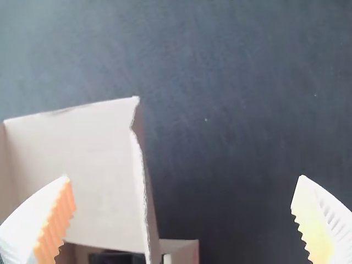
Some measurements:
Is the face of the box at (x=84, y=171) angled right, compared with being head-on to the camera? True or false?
false
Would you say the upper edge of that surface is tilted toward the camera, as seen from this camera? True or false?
true
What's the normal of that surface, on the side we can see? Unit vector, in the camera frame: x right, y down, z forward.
(-0.26, 0.11, -0.96)
